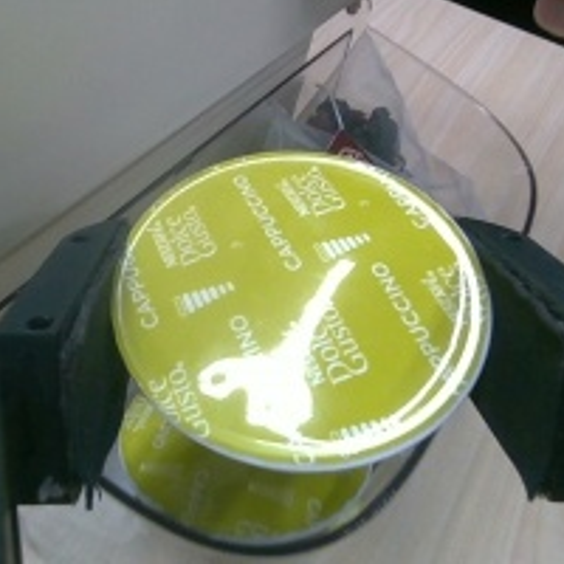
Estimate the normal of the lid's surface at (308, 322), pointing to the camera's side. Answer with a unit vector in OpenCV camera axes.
x=-0.02, y=-0.52, z=-0.85
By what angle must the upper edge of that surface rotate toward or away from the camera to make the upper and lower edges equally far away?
Turn it toward the camera by 28°.
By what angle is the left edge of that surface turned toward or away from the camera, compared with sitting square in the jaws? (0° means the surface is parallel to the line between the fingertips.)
Away by 5°.
